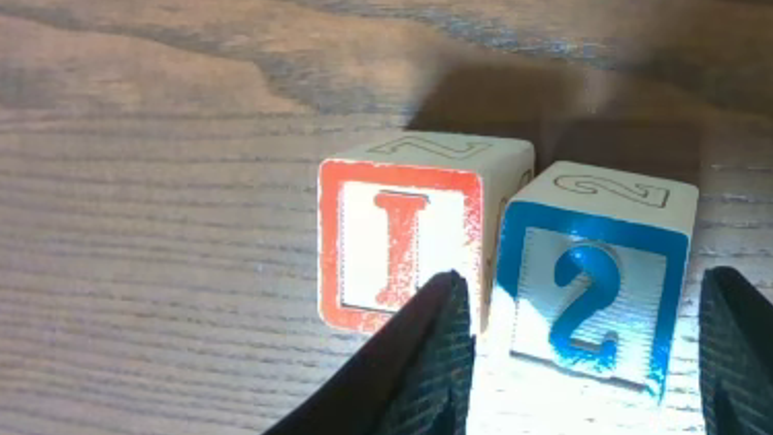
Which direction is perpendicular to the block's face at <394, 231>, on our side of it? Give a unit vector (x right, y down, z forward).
x=-0.48, y=0.24, z=-0.84
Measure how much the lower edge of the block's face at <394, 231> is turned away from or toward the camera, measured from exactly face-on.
Away from the camera by 17°.
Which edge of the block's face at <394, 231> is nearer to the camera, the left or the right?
The right edge.
